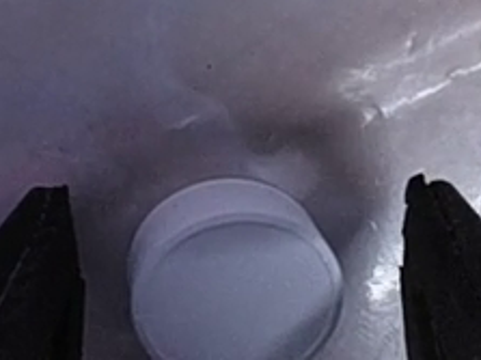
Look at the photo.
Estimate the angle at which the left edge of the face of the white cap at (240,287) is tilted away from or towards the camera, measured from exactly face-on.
Towards by 4°.

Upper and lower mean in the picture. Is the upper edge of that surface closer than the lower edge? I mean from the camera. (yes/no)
Yes.

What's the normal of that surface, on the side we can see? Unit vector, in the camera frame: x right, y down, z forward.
(0.06, 0.21, -0.98)

